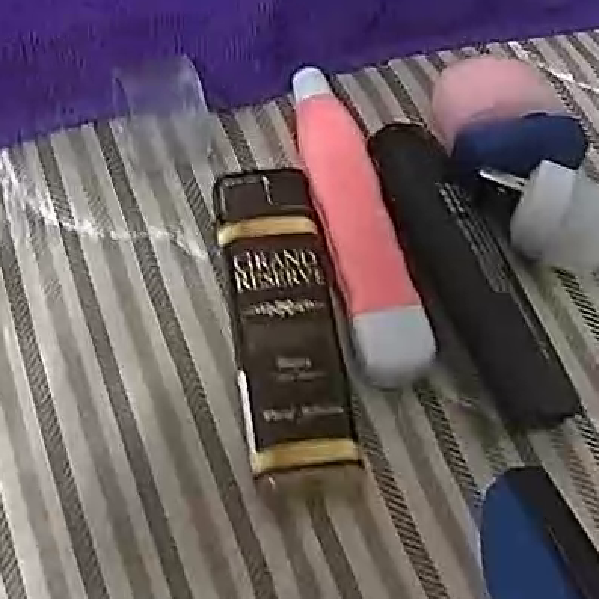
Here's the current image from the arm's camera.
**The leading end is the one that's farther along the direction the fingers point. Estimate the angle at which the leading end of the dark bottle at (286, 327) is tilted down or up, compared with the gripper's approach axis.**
Up by 40 degrees.

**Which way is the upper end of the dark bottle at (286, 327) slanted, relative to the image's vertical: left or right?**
Left.

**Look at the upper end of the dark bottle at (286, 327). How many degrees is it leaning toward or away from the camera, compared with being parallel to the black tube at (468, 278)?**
Away by 7 degrees.

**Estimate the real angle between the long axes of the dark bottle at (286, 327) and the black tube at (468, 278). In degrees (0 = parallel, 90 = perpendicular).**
14 degrees.

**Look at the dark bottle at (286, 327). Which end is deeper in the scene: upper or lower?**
Upper.

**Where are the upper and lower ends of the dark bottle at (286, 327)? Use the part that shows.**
(257, 167) and (315, 486)

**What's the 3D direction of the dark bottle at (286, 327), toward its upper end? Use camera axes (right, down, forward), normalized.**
x=-0.17, y=-0.85, z=0.49

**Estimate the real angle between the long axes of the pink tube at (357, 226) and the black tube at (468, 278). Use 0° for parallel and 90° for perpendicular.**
11 degrees.

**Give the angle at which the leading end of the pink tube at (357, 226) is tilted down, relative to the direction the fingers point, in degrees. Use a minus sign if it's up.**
-40

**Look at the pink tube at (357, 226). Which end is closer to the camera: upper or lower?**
Lower.

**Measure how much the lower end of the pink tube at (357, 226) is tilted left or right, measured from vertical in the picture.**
Right by 18 degrees.

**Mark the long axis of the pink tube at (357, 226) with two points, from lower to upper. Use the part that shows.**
(406, 385) and (304, 68)

